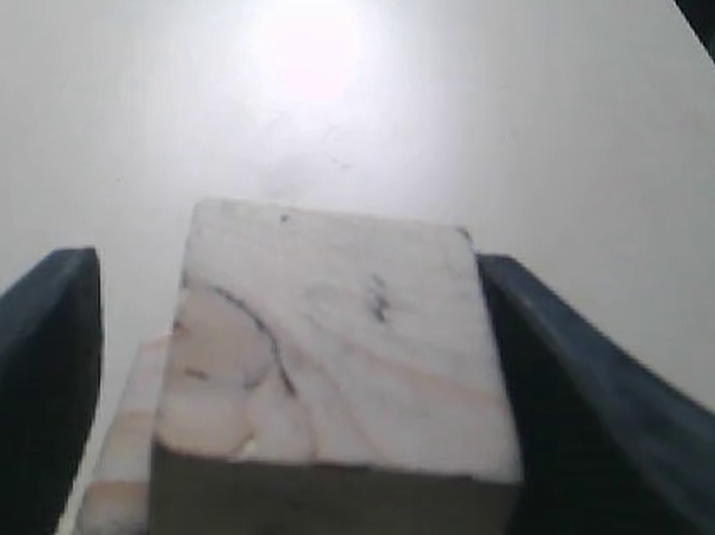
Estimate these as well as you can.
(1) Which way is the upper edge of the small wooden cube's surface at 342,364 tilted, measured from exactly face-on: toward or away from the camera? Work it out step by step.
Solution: Normal (right, down, forward): [0.15, -0.68, -0.72]
Result: Away.
